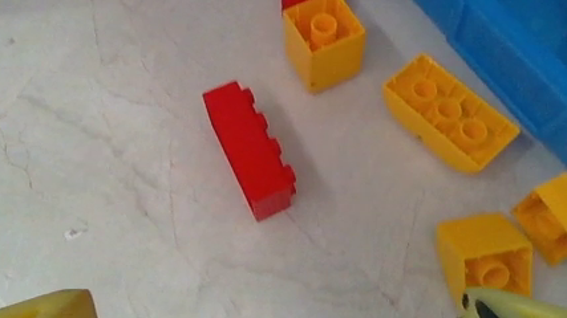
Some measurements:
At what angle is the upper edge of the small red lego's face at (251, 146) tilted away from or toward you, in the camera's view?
24 deg away
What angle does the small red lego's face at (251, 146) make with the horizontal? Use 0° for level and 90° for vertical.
1 deg
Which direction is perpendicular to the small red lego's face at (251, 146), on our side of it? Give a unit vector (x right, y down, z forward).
(-0.02, -0.38, -0.93)
